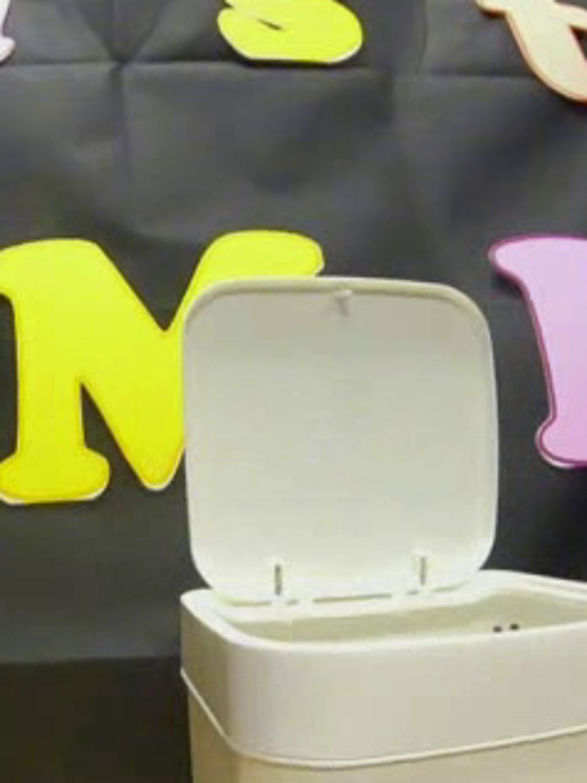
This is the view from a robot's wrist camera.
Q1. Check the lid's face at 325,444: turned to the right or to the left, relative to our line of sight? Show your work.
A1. Normal (right, down, forward): x=0.24, y=-0.16, z=-0.96
Result: to the right

